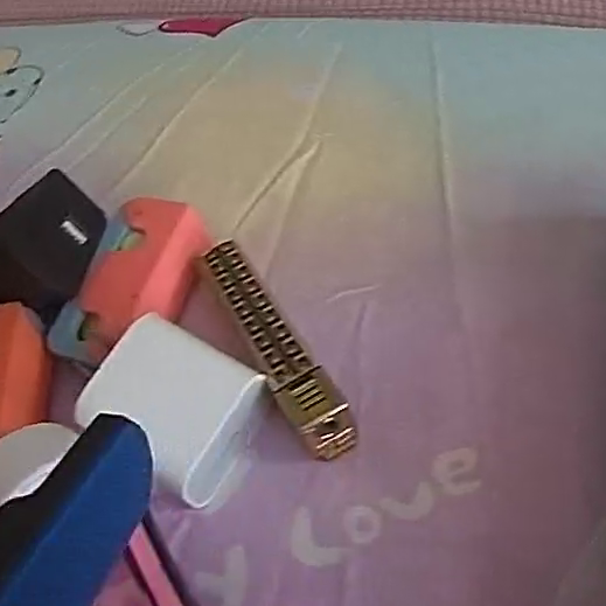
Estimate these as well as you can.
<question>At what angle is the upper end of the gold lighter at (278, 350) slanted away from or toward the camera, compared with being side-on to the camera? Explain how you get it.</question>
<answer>Ends: upper (215, 245); lower (343, 454)
Axis, lower to upper (right, down, forward): (-0.43, -0.63, 0.64)
Result: away by 39°</answer>
